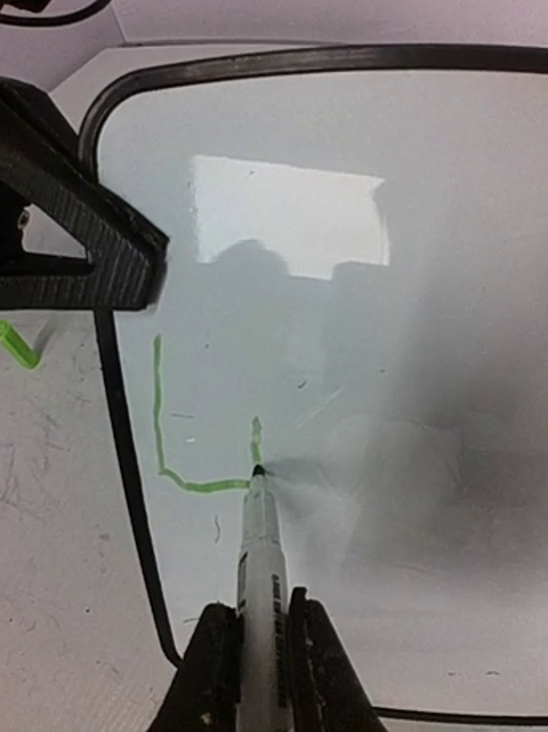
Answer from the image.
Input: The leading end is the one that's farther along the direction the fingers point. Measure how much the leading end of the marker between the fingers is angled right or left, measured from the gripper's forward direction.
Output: 0°
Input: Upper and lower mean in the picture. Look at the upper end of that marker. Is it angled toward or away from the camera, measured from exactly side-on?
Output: away
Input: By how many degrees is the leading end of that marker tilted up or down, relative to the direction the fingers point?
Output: down by 15°
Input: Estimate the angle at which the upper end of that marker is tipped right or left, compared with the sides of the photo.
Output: left by 1°
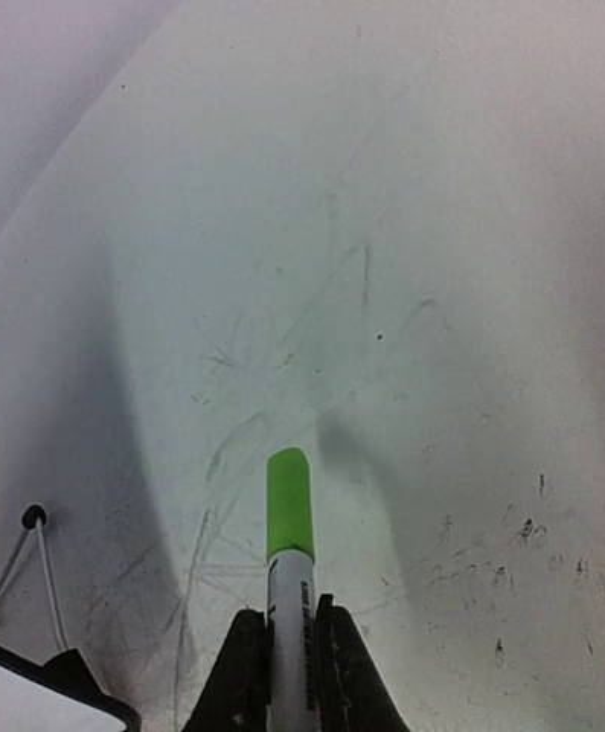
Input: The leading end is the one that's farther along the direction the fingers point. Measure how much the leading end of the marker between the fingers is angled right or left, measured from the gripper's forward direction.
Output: 0°
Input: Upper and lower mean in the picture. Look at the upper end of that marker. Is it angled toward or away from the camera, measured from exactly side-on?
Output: away
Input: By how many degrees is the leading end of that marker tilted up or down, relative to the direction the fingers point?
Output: down by 4°
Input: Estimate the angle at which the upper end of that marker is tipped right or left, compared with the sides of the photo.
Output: left by 1°
